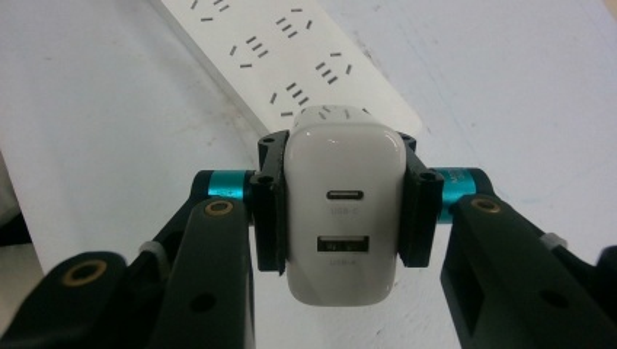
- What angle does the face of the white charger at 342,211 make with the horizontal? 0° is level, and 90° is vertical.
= 28 degrees
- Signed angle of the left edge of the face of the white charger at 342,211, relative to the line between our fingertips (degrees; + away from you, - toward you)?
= 2
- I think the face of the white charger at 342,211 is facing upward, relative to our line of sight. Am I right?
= Nope
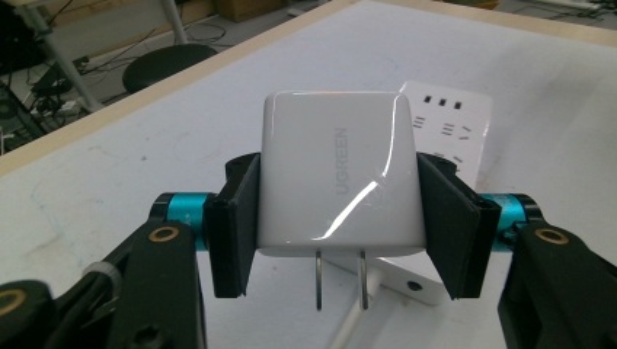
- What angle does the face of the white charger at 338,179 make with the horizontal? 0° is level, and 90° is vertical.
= 25 degrees
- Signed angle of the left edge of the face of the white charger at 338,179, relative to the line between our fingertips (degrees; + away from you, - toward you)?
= 1
